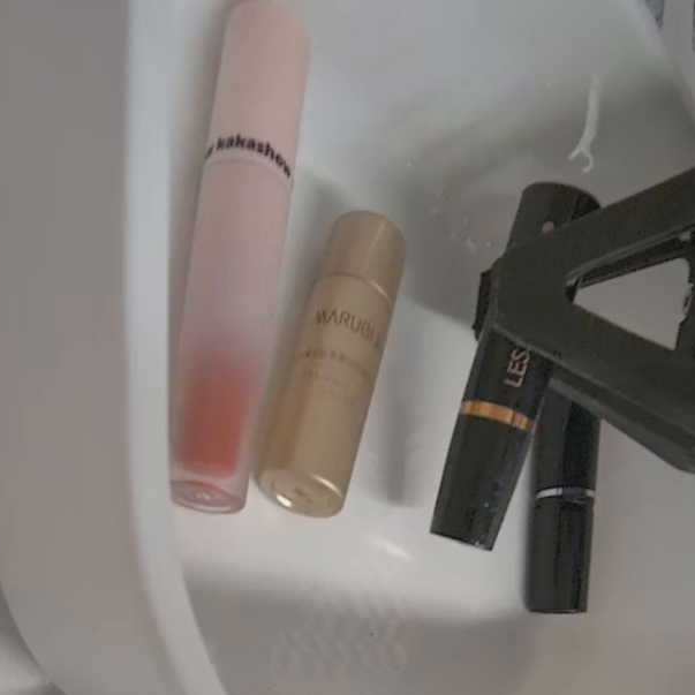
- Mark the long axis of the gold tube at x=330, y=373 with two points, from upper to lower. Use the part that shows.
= x=374, y=212 and x=293, y=512
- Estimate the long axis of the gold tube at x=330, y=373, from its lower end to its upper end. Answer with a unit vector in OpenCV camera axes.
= (0.24, -0.83, 0.51)
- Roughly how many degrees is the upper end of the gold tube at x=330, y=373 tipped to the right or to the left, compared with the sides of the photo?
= 15° right
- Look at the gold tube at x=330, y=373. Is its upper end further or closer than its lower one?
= further
